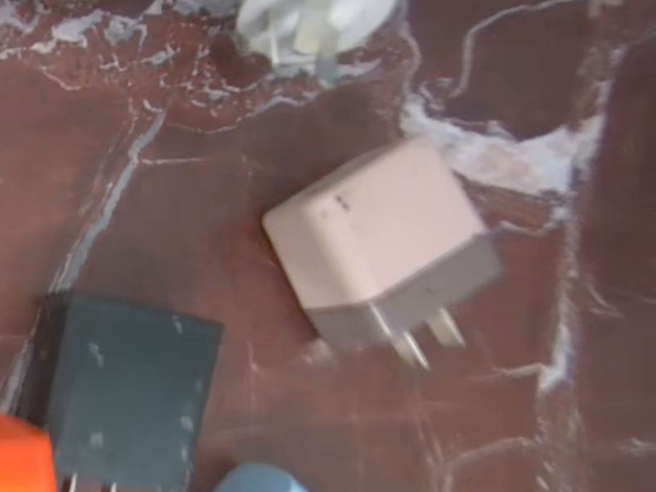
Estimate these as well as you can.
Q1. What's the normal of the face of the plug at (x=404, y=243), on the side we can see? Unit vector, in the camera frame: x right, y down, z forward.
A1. [0.62, -0.13, -0.78]

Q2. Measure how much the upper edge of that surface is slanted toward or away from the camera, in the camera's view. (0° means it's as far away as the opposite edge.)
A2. away by 9 degrees

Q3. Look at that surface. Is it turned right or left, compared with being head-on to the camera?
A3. right

